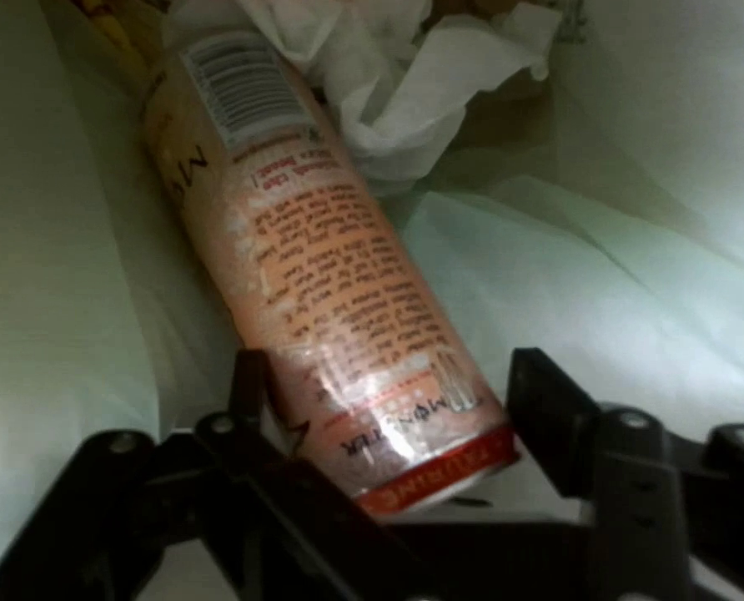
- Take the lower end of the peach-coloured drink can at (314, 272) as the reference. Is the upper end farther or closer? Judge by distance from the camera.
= Farther.
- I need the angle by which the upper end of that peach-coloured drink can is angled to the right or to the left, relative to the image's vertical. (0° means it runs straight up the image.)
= To the left by 27°.
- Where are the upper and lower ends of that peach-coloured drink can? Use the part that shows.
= (193, 37) and (433, 503)
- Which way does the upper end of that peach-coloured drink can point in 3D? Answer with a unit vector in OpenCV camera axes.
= (-0.46, -0.85, 0.27)
